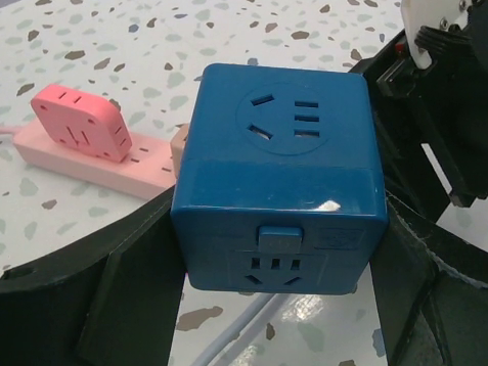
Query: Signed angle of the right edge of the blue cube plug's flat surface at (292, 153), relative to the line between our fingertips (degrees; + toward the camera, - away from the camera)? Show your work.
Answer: Normal (right, down, forward): [-0.03, -0.54, -0.84]
Line between the fingertips: [0.99, 0.01, -0.12]
Result: -4
